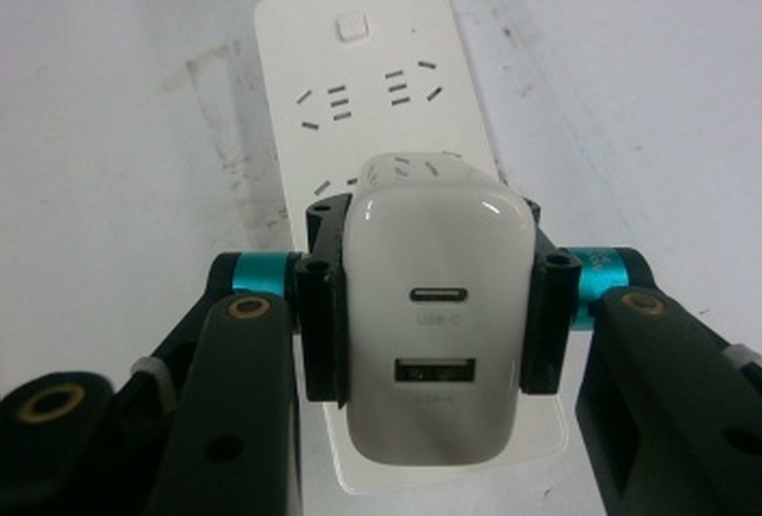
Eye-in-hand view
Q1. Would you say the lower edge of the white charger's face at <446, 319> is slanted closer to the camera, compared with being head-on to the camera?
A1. no

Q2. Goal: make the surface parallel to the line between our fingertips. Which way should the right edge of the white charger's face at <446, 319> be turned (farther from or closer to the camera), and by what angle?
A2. turn it farther from the camera by 2°

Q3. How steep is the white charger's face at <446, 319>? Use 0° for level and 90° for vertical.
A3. 26°

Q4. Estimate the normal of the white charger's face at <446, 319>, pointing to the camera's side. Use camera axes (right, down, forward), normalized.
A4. (-0.03, 0.27, -0.96)

